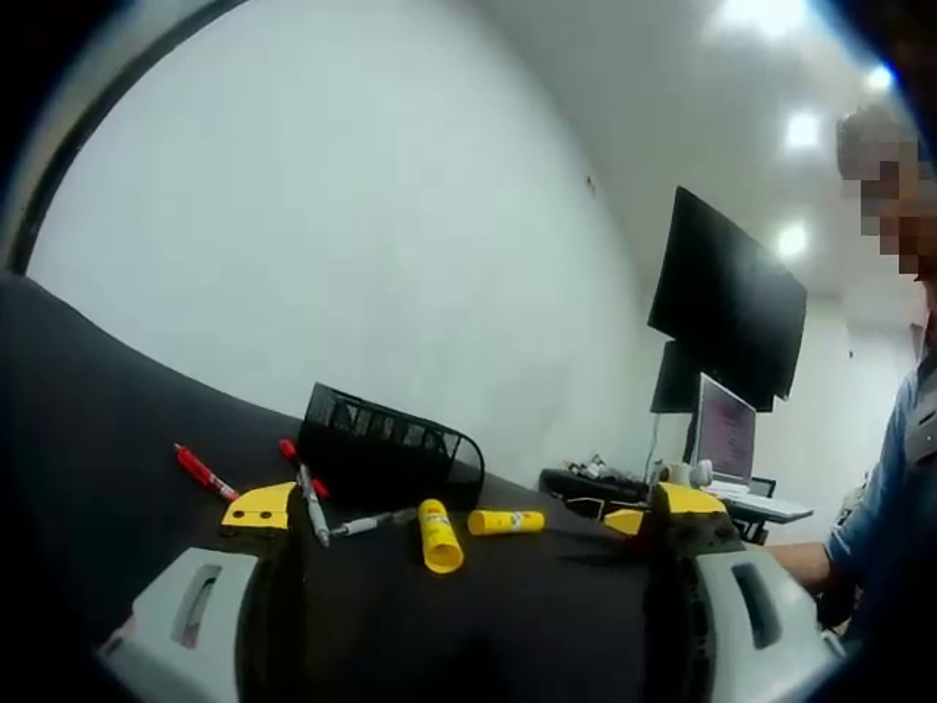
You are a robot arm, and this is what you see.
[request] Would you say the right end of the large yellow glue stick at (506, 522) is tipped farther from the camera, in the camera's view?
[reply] yes
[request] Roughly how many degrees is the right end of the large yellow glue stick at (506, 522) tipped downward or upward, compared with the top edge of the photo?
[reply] upward by 1°
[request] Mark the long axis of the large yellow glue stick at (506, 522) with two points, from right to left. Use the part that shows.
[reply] (544, 521) and (469, 522)
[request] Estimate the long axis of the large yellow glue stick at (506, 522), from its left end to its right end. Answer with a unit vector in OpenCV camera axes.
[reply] x=0.77, y=0.35, z=0.53
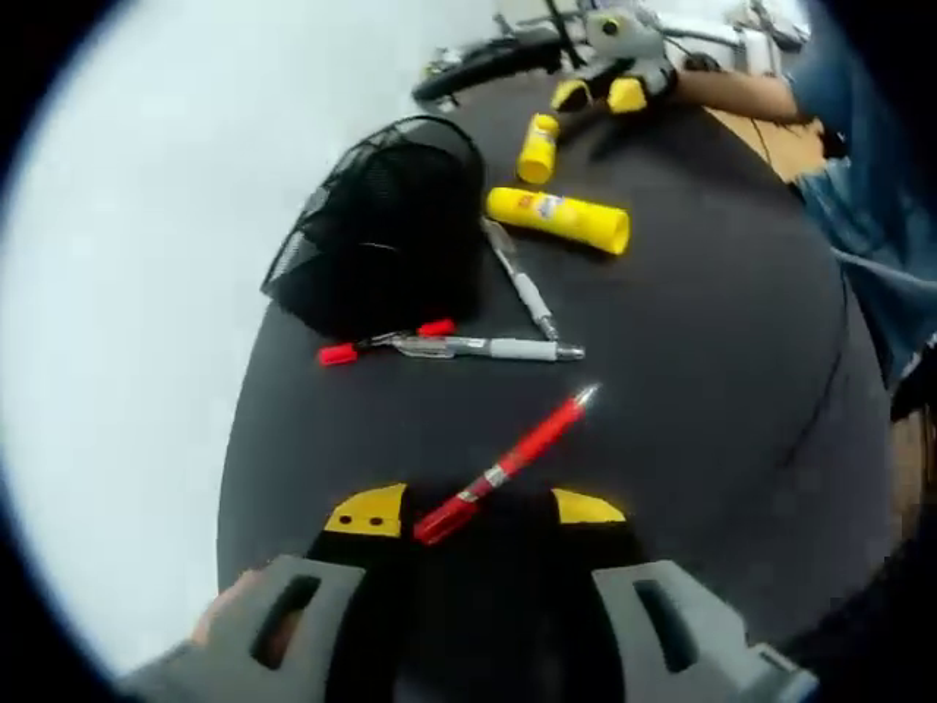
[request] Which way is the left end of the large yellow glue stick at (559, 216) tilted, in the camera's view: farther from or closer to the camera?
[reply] farther from the camera
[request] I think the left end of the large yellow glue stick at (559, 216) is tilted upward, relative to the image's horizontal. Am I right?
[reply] yes
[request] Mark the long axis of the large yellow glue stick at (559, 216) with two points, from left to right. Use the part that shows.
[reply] (487, 202) and (629, 235)
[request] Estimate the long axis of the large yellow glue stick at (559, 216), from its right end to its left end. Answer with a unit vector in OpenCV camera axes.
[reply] x=-0.68, y=-0.42, z=0.60
